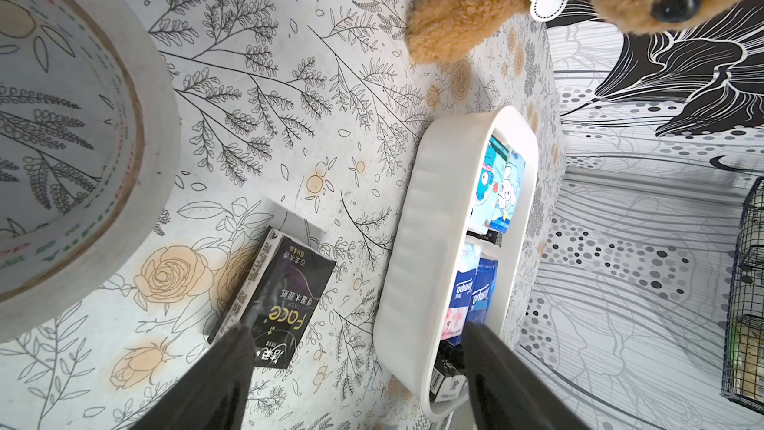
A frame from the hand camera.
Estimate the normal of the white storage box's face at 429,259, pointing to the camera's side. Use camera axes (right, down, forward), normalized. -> x=-0.72, y=-0.18, z=-0.67
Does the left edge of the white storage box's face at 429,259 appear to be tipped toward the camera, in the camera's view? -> No.
